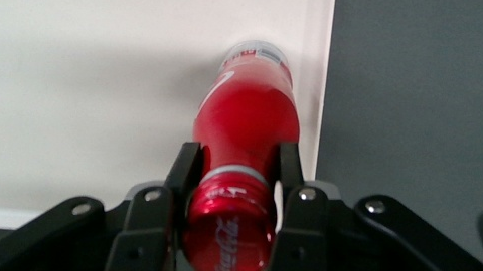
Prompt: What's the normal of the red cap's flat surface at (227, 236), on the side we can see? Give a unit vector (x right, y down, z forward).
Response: (-0.06, 0.50, -0.86)

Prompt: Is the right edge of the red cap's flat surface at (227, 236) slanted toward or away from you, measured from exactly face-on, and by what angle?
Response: toward by 6°

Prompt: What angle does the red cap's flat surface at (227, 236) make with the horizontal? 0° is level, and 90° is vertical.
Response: 11°

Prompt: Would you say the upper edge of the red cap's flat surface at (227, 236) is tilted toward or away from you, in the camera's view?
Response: toward

